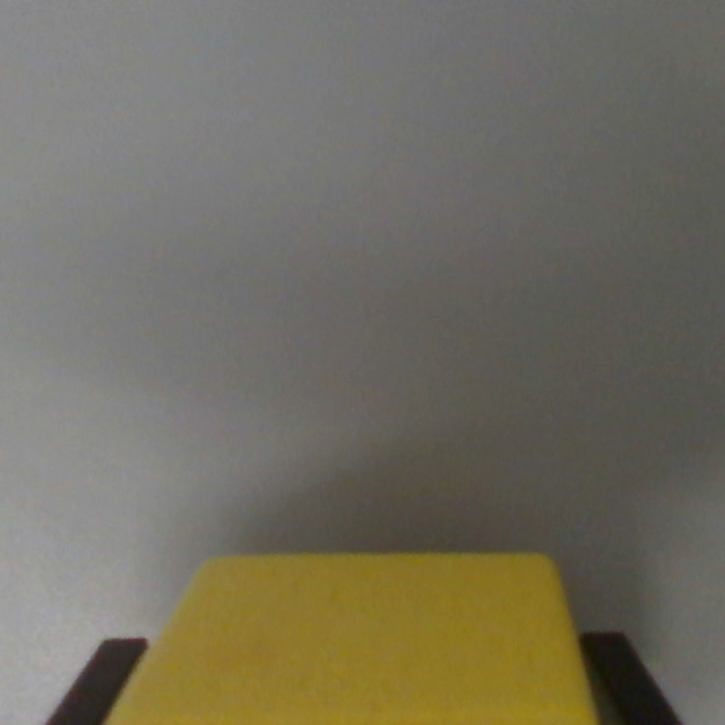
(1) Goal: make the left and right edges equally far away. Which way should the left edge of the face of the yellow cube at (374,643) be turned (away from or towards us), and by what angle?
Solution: turn it towards us by 4°
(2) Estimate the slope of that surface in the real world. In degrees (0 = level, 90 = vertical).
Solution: 84°
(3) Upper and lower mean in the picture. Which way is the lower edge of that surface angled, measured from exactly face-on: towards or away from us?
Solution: towards us
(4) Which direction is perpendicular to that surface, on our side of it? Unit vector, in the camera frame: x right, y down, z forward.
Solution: [-0.04, -0.96, -0.29]
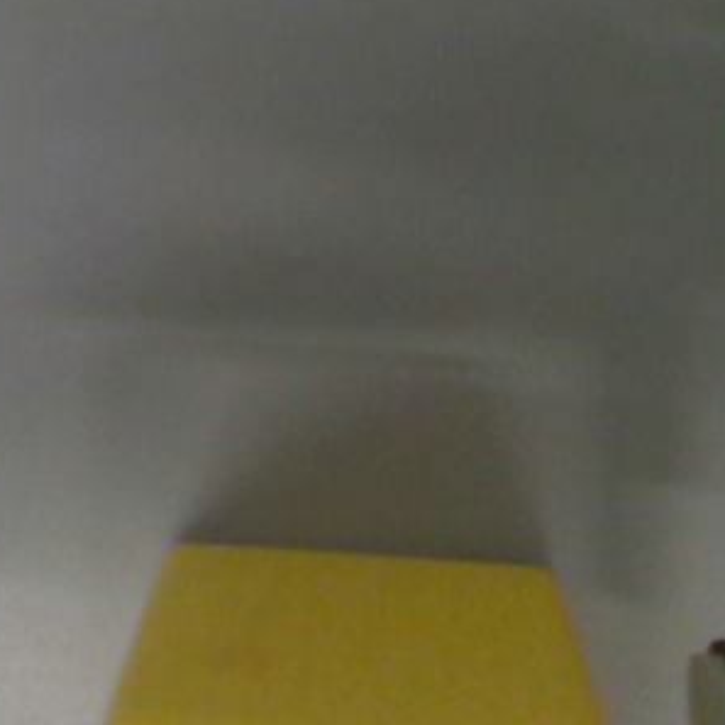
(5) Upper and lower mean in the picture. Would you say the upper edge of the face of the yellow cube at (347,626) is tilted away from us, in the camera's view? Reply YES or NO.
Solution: YES
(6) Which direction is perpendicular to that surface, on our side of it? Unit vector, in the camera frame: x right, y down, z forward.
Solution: [0.05, -0.96, -0.26]
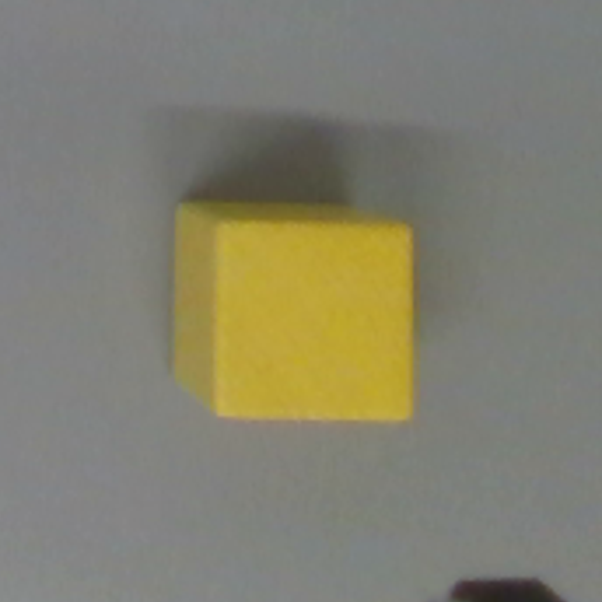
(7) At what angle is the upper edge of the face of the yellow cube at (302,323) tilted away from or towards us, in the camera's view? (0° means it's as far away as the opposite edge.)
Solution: towards us by 7°
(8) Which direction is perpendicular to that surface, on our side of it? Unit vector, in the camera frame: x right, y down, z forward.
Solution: [0.25, 0.11, -0.96]
